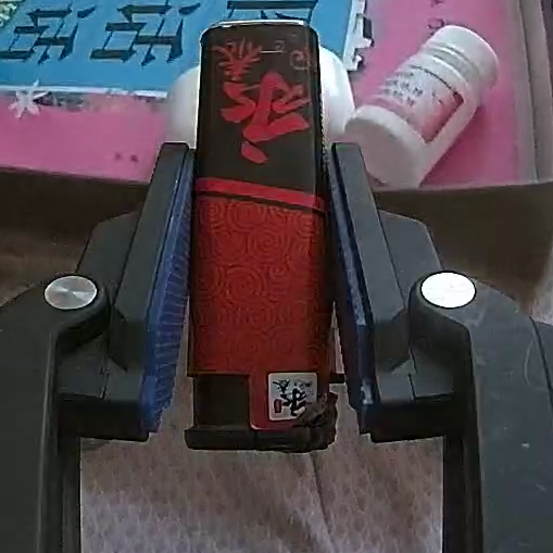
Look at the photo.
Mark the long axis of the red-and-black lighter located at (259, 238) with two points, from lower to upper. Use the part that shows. (259, 452) and (259, 21)
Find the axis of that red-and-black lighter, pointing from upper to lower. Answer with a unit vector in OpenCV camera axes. (0.01, 0.99, -0.13)
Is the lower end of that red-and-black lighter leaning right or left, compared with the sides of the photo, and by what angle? 0°.
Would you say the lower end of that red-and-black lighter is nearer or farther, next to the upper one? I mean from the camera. Nearer.
